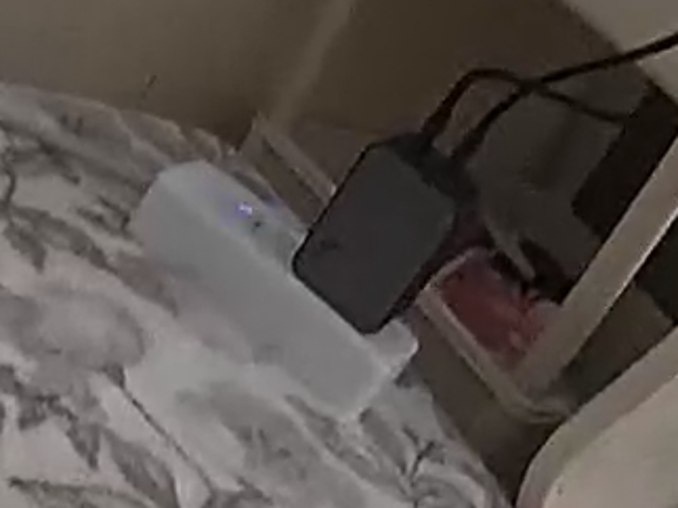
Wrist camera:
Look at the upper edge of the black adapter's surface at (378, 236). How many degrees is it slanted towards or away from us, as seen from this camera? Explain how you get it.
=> Normal (right, down, forward): (-0.33, 0.23, -0.92)
Result: towards by 13°
